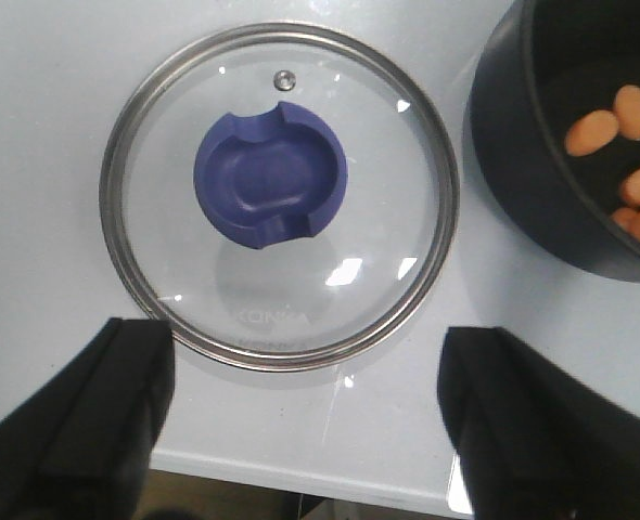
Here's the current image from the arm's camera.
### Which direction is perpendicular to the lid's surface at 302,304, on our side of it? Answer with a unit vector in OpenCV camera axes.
x=0.02, y=-0.03, z=-1.00

